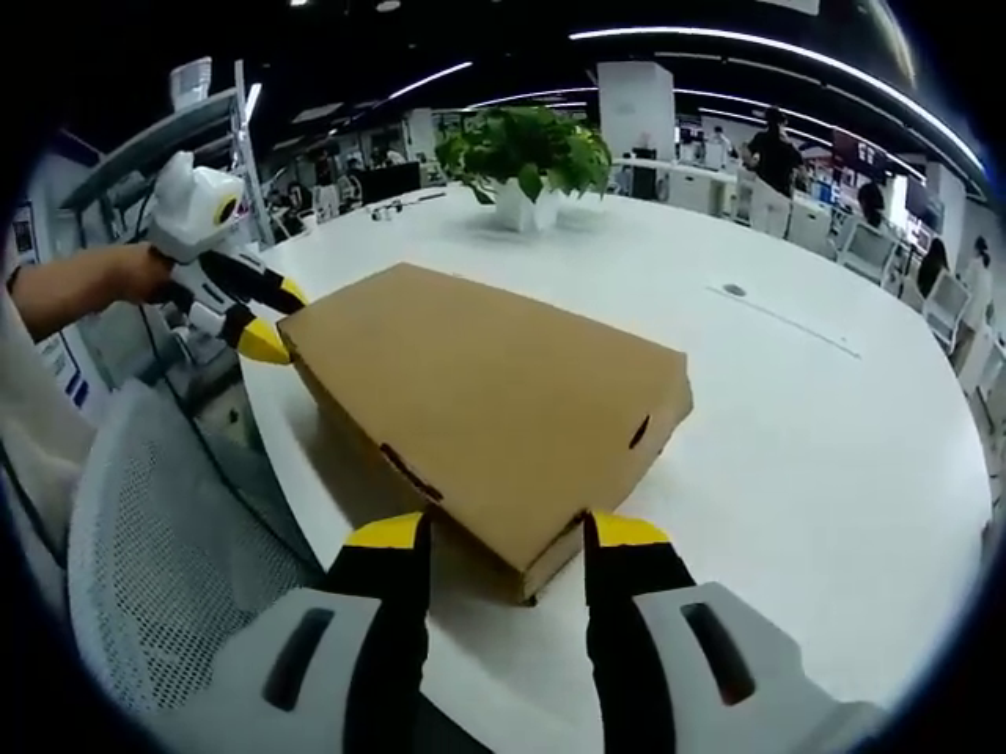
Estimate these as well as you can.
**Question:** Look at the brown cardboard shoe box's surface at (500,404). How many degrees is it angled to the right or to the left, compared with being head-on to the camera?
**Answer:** left by 6°

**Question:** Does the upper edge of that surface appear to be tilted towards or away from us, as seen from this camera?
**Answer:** away

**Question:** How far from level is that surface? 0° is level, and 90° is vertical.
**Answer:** 2°

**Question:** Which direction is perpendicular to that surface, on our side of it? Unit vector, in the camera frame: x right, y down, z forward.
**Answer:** [-0.07, -0.76, -0.65]

